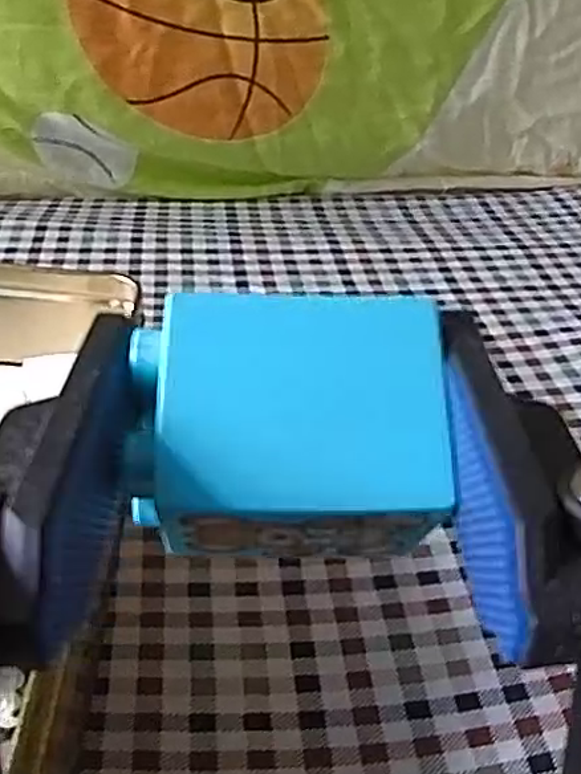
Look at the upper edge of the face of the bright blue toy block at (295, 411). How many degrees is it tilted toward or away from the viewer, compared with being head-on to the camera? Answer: Away by 22°.
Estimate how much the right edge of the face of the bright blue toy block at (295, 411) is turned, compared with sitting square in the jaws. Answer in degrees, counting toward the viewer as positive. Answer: -3
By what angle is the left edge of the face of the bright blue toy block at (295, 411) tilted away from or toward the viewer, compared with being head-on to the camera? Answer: Toward by 5°.
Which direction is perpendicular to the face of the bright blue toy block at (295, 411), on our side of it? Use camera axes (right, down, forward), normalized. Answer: [0.08, -0.39, -0.92]
